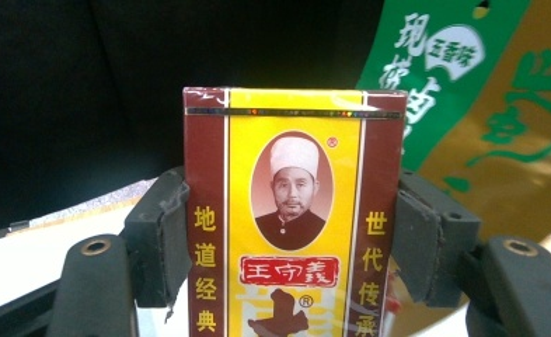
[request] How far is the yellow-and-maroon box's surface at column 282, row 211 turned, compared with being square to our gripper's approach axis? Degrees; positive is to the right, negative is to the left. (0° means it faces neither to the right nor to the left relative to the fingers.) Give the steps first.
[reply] Normal (right, down, forward): (0.02, 0.19, -0.98)
Fingers: (-0.06, -0.31, 0.95)
Result: -2
